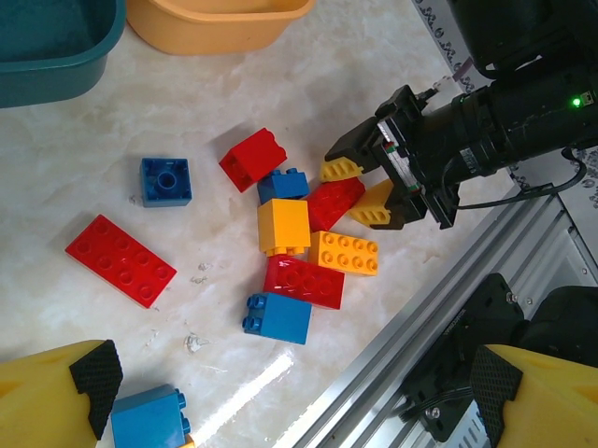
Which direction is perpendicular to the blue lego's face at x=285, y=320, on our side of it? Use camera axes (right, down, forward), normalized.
(0.47, -0.18, -0.86)
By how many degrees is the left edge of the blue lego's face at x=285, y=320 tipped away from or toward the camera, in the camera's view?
26° toward
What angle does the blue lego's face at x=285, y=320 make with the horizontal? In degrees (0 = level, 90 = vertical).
1°
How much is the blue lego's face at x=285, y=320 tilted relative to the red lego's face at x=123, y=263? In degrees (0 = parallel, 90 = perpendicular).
1°
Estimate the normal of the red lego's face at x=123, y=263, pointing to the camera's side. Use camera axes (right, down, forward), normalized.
(0.46, -0.20, -0.87)
